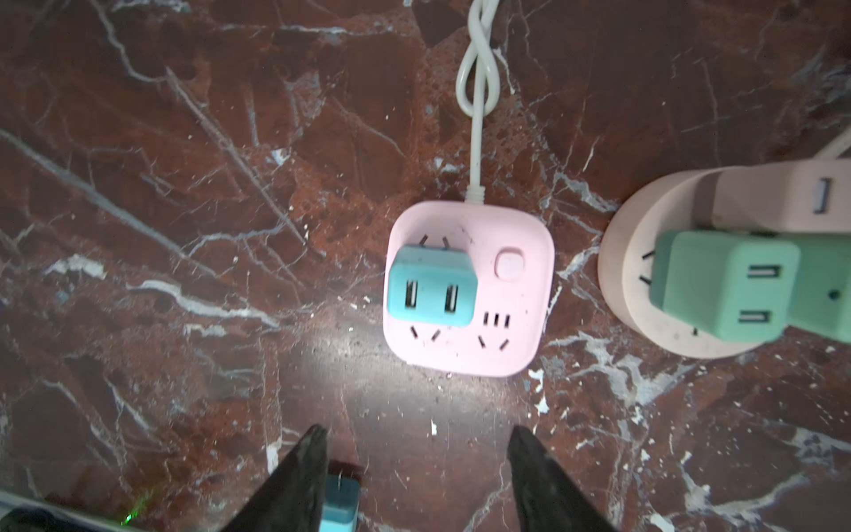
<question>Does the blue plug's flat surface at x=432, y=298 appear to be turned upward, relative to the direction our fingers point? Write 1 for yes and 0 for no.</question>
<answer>1</answer>
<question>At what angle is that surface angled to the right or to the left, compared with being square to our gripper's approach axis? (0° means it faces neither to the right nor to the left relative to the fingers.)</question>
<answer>Left by 6 deg.</answer>
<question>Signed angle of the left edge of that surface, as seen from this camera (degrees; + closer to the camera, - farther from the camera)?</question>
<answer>-2</answer>
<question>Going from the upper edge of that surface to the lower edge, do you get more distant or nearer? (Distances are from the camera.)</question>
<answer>More distant.</answer>
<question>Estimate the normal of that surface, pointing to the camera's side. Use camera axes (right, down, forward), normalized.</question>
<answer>x=-0.05, y=0.24, z=-0.97</answer>
